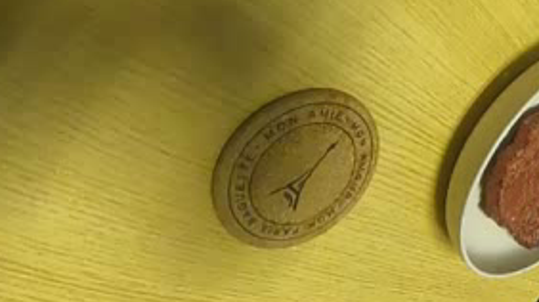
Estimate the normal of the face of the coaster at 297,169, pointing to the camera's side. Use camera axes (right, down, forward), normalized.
x=0.47, y=0.47, z=-0.75

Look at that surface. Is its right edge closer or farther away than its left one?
farther away

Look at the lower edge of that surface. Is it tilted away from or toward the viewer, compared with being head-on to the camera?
away

